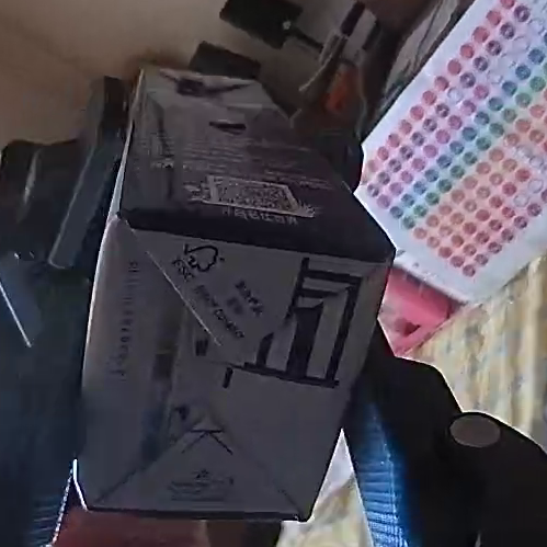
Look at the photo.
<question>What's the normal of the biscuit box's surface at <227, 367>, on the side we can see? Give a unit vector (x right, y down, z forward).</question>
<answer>(0.14, 0.36, -0.92)</answer>
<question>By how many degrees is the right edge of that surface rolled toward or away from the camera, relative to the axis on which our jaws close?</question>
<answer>3° away</answer>
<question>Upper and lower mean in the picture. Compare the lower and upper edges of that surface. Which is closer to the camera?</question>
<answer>upper</answer>
